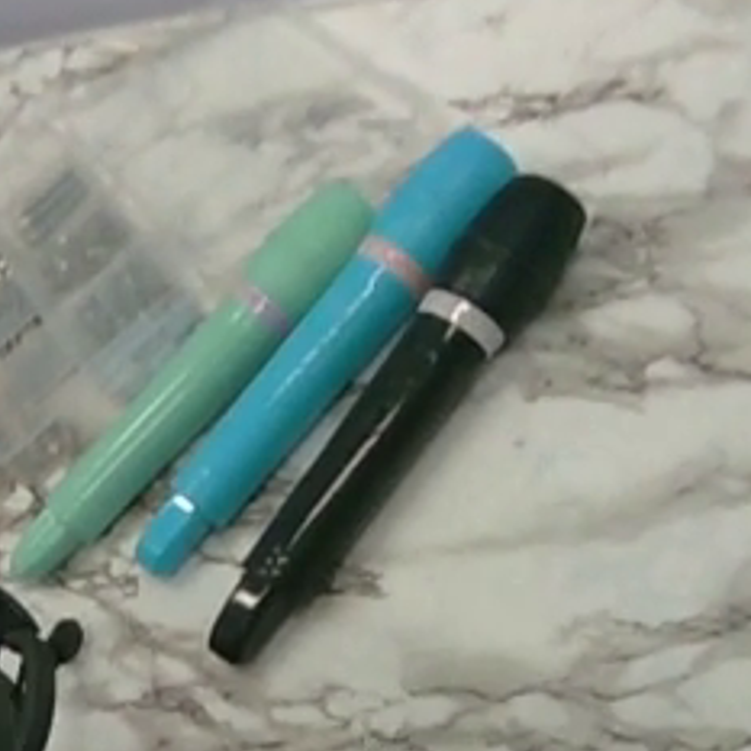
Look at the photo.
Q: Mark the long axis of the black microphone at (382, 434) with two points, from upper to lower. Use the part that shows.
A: (557, 184) and (225, 659)
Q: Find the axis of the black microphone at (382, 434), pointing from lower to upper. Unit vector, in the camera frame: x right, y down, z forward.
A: (0.54, -0.81, 0.23)
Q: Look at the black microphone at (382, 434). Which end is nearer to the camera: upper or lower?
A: lower
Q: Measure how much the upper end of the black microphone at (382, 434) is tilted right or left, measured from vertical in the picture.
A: 35° right
